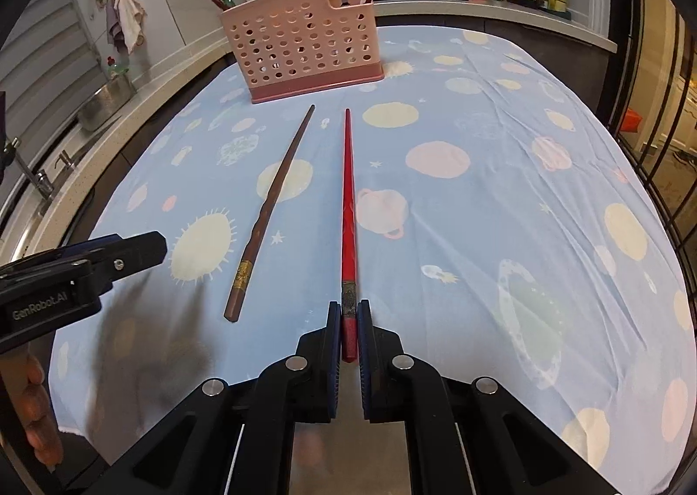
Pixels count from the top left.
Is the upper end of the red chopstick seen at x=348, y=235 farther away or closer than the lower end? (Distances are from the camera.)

Farther away

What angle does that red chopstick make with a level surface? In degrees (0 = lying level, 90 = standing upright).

4°

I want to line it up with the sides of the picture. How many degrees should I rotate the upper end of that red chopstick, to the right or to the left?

0°

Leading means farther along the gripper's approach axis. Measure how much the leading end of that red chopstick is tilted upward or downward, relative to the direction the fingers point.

37° up

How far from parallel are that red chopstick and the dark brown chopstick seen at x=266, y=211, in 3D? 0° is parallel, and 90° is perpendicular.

8°

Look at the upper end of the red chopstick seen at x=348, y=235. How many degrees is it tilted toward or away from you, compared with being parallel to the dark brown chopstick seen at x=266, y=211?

4° away

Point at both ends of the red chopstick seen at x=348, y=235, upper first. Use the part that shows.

x=348, y=108 and x=349, y=362

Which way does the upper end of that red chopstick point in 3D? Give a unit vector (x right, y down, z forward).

[0.00, -0.80, 0.60]

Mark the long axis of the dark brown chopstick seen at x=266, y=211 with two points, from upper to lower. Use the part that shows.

x=314, y=105 and x=229, y=321

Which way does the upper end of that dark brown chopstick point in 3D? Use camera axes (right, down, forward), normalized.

[0.12, -0.83, 0.54]

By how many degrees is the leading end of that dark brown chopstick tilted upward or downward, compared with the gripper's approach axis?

41° up

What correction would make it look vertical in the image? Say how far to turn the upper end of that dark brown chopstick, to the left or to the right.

Turn it 21° left

